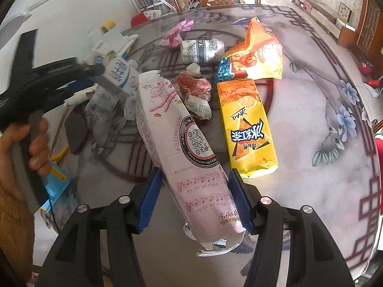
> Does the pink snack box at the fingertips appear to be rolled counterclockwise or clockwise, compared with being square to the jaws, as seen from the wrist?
counterclockwise
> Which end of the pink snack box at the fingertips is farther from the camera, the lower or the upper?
upper
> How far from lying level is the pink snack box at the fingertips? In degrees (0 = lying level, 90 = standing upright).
10°
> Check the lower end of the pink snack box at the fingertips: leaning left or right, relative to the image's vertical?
right
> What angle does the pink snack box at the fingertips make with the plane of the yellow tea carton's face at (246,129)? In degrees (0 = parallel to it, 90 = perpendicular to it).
9°
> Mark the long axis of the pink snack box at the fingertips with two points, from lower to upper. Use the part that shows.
(233,250) and (143,72)
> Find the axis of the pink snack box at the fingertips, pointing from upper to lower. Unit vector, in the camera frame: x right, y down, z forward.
x=0.45, y=0.85, z=-0.27
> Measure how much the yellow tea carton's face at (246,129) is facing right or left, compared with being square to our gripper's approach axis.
left by 19°
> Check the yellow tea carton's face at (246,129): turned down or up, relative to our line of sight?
up
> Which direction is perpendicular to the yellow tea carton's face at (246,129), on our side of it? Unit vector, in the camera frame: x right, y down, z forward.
x=-0.27, y=-0.33, z=-0.90
